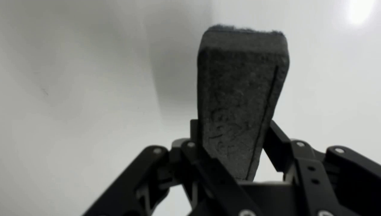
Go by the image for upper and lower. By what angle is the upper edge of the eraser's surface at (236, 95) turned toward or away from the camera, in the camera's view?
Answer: Toward by 29°.
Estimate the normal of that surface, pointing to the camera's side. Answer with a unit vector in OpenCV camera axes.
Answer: x=-0.13, y=0.54, z=-0.83
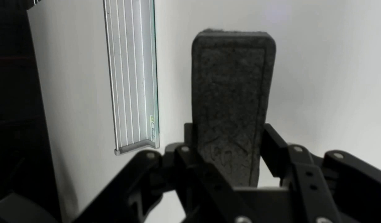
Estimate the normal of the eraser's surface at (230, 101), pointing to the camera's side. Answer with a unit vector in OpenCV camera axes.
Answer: x=-0.06, y=0.34, z=-0.94
